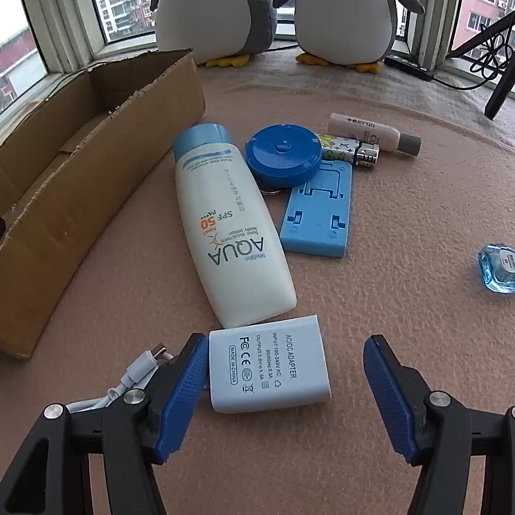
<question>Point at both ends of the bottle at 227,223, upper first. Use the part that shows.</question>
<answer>195,125 and 262,320</answer>
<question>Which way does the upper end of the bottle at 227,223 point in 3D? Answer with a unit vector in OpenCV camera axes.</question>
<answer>(-0.33, -0.83, 0.45)</answer>
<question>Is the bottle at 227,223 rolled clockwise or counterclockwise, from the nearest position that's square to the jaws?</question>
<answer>counterclockwise</answer>
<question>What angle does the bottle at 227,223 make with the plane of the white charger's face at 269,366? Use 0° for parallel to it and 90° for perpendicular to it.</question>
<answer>7 degrees</answer>
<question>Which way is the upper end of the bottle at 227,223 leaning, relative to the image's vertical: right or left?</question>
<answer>left</answer>
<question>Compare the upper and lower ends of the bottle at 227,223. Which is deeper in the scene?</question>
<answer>upper</answer>
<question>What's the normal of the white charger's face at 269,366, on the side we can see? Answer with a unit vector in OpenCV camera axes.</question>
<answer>(-0.13, -0.54, -0.83)</answer>
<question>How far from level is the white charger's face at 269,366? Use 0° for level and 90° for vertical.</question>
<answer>1 degree</answer>
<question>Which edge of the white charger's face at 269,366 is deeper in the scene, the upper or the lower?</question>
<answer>upper</answer>
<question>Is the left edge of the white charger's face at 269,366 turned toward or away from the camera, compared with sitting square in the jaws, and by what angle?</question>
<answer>away by 3 degrees</answer>
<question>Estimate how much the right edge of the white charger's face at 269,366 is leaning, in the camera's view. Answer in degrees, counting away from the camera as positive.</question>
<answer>-6</answer>
